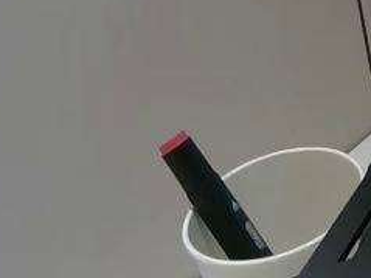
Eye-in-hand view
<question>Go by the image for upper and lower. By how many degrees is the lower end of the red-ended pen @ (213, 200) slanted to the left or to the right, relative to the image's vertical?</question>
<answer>34° right</answer>
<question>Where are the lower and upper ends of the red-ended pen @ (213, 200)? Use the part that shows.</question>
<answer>(258, 265) and (170, 138)</answer>
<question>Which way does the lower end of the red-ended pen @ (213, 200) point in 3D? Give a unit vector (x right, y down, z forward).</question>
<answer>(0.58, 0.82, 0.02)</answer>
